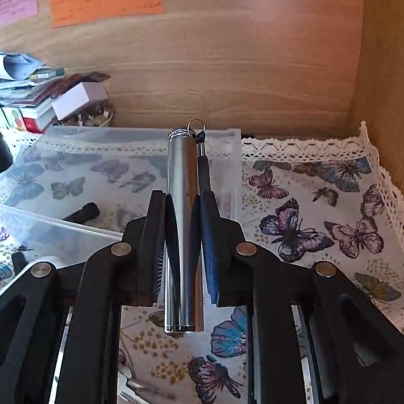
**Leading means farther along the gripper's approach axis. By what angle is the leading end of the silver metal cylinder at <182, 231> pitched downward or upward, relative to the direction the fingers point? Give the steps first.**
Ends: upper <181, 128>; lower <184, 332>
Axis, lower to upper (right, down, forward): (-0.05, -0.91, 0.41)
Fingers: (-0.08, -0.49, 0.87)
Result: 37° upward.

